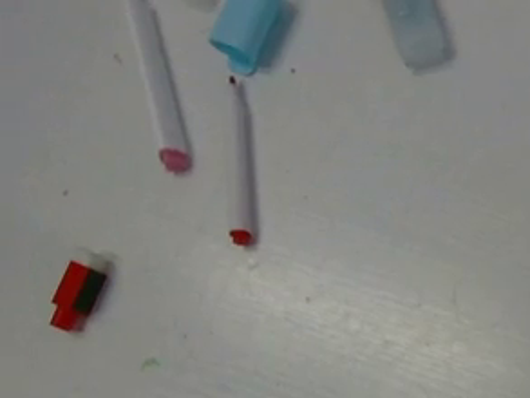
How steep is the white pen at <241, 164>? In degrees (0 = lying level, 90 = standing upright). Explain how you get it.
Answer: Ends: upper <238, 78>; lower <243, 245>
Axis, lower to upper (right, down, forward): (0.03, -0.90, 0.44)
Up: (-0.44, -0.37, -0.82)
Result: 2 degrees
